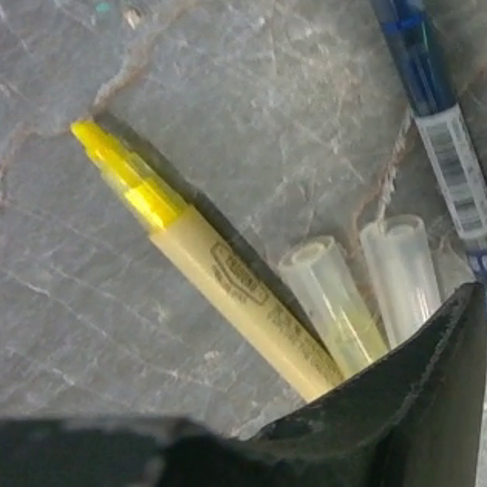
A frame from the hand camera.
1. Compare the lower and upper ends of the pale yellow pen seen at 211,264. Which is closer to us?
Upper
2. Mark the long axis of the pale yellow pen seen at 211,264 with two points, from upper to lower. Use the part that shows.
80,120 and 328,392
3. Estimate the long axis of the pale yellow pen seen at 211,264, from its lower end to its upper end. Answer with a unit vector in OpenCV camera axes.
[-0.61, -0.77, -0.18]
